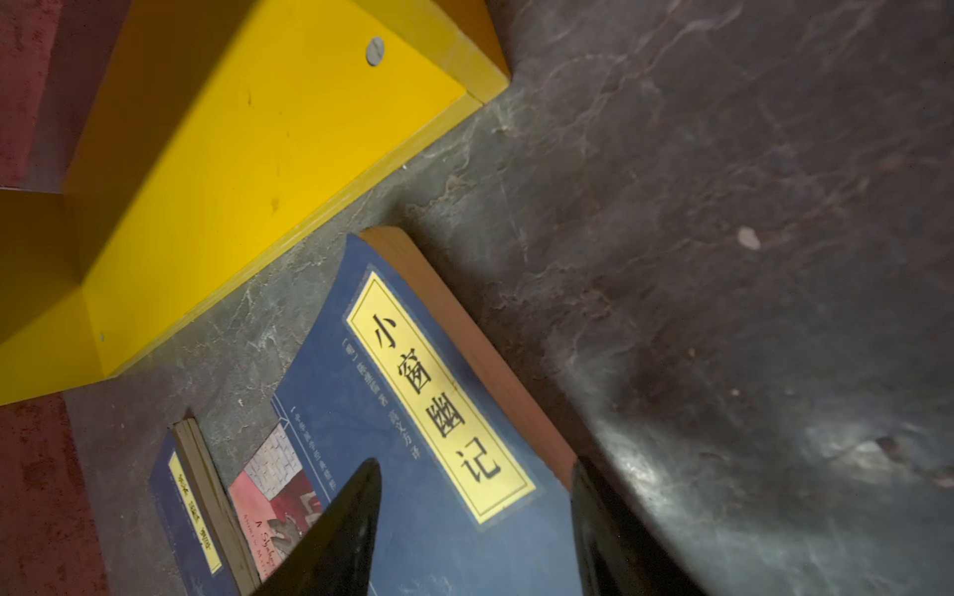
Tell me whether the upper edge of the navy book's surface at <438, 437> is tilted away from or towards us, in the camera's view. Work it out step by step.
Normal (right, down, forward): (-0.50, 0.15, -0.85)
Result: Towards.

